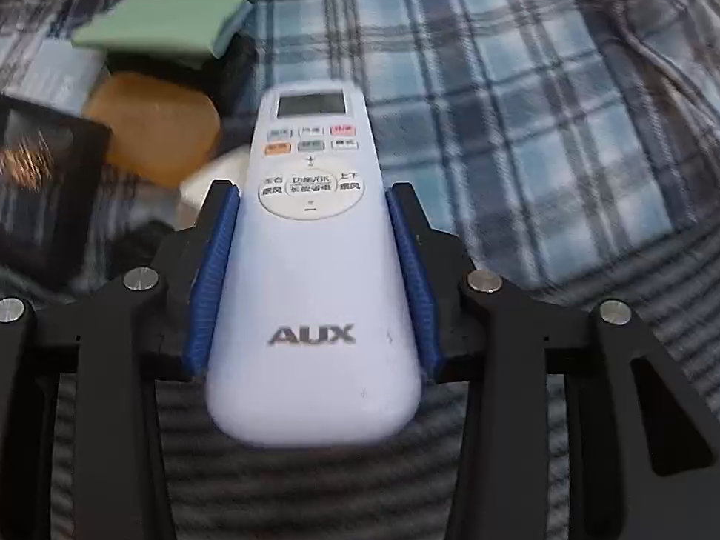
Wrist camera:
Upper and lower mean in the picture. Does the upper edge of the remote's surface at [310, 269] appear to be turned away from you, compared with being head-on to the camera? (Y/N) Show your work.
Normal (right, down, forward): (0.00, -0.63, -0.78)
Result: Y
